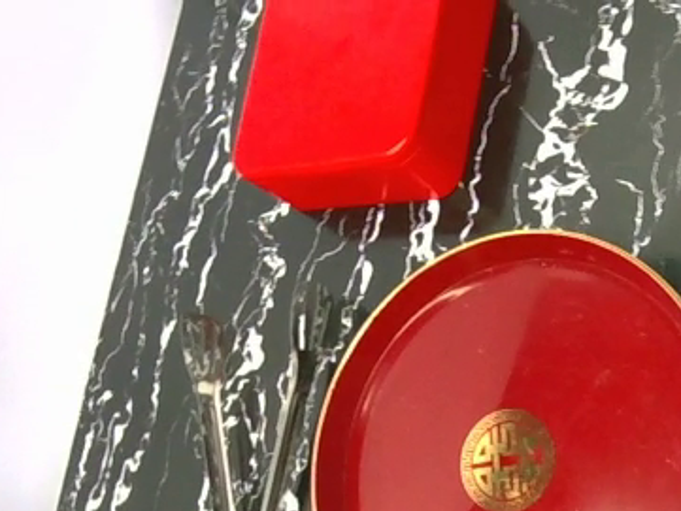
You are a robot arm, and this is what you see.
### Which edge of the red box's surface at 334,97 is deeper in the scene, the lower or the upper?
The upper edge

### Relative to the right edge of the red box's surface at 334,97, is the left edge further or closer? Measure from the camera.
Further

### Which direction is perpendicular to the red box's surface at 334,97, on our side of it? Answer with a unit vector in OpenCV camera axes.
[-0.66, -0.35, -0.67]

